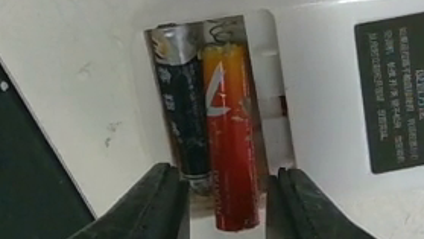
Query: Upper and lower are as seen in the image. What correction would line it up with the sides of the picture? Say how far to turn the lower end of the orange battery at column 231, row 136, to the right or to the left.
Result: turn it 5 deg to the left
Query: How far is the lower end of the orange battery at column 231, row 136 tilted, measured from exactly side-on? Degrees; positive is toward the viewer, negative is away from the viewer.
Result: -11
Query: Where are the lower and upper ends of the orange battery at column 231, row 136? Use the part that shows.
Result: column 239, row 230 and column 223, row 43
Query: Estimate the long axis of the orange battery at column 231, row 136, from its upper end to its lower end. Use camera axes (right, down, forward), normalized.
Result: x=0.09, y=0.98, z=0.16
